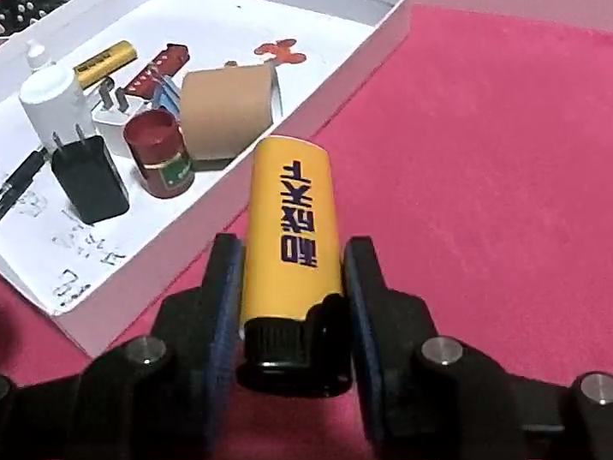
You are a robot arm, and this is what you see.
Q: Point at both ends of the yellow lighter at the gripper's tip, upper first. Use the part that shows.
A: x=287, y=135 and x=303, y=397
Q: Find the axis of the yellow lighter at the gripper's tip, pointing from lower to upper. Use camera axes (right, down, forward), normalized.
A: x=-0.06, y=-0.74, z=0.67
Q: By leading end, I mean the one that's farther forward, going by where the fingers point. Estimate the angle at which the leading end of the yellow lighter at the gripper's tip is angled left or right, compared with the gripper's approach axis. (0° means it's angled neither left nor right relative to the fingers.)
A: left by 3°
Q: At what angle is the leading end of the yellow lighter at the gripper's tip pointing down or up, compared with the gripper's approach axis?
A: up by 20°
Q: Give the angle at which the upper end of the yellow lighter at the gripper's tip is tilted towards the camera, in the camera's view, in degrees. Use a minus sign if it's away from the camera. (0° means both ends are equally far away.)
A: -41
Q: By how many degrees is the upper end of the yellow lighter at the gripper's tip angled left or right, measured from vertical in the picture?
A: left by 3°
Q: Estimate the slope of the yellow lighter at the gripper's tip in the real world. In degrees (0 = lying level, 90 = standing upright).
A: 4°
